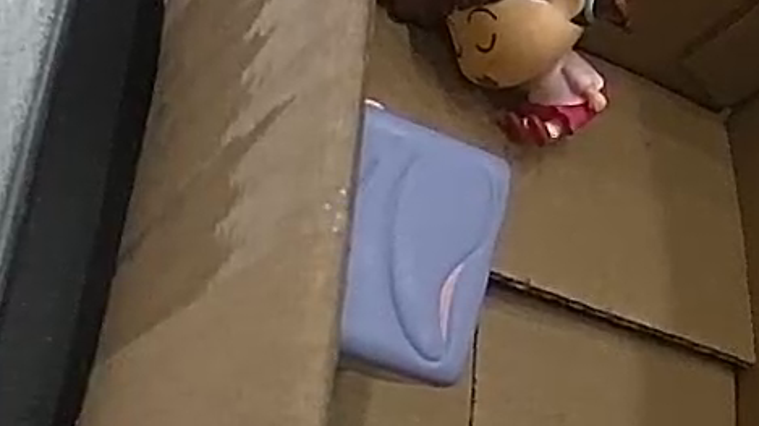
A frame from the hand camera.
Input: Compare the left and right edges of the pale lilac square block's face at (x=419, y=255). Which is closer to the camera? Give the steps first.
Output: Normal (right, down, forward): (0.48, -0.24, -0.85)
Result: The left edge.
